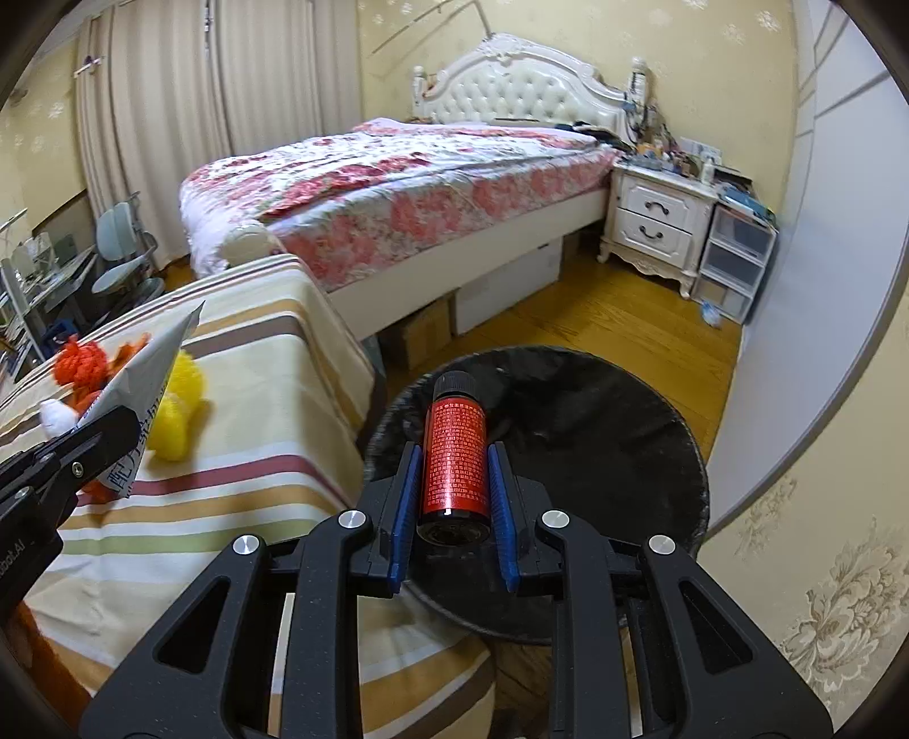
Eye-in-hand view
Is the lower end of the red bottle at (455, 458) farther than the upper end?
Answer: no
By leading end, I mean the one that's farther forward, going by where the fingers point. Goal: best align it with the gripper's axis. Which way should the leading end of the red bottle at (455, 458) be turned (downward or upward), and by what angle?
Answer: turn it downward by 26°
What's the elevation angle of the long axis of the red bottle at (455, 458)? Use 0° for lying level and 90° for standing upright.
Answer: 1°
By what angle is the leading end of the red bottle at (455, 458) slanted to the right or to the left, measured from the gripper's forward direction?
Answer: to the right by 2°
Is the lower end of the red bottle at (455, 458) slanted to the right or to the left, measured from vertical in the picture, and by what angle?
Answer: to the left by 2°
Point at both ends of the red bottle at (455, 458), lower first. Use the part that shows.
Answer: (451, 545) and (458, 370)
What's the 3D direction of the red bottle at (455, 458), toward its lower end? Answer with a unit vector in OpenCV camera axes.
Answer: (-0.03, 0.66, -0.75)
